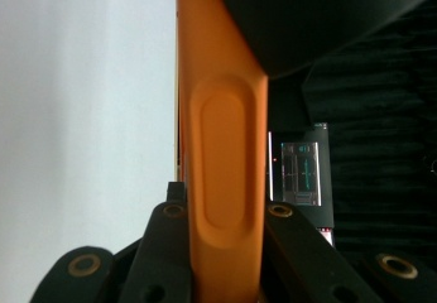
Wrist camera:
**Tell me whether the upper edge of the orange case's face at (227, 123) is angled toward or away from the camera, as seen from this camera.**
toward

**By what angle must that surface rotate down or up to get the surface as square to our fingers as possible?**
turn it up by 1 degree

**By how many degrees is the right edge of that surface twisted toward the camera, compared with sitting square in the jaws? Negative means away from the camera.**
3

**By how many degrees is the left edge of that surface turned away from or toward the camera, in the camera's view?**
toward by 5 degrees

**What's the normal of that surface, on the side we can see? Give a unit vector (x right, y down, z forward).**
x=0.05, y=0.33, z=-0.94

